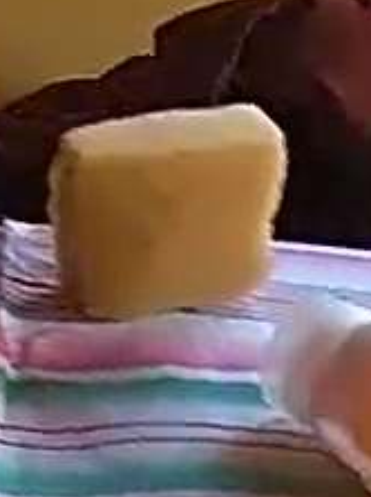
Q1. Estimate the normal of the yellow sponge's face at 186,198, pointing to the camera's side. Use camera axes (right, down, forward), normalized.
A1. [0.39, 0.40, -0.83]

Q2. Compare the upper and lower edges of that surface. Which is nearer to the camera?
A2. upper

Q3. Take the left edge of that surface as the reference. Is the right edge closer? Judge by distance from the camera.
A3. no

